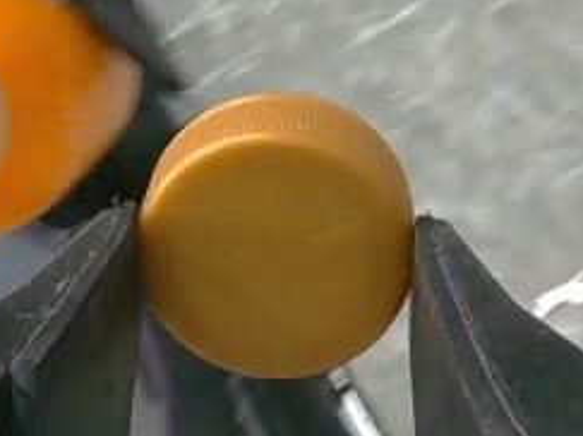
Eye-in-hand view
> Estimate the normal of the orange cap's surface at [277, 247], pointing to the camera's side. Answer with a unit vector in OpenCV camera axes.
[-0.06, 0.35, -0.93]
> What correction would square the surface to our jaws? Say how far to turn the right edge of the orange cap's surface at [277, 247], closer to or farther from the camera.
Turn it farther from the camera by 2 degrees
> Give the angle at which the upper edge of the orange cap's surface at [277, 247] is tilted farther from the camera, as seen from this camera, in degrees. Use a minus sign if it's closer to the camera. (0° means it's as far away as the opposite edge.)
-22
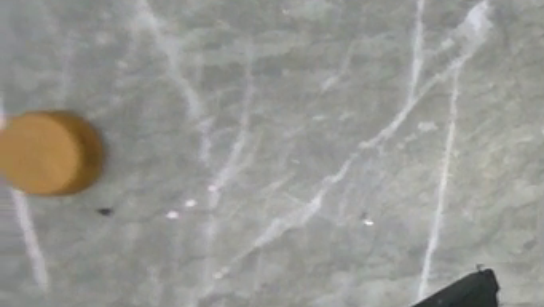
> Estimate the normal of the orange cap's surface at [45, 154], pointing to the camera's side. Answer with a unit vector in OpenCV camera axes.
[-0.52, 0.08, -0.85]
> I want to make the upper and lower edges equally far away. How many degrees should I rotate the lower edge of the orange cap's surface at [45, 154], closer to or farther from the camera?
Turn it closer to the camera by 7 degrees
